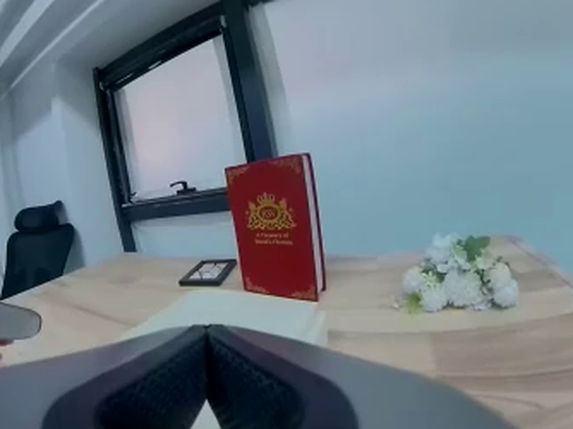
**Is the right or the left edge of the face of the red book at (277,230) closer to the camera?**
The right edge.

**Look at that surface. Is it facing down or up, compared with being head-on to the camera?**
Down.

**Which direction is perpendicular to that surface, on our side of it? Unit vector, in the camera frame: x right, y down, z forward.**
x=-0.44, y=0.21, z=-0.87

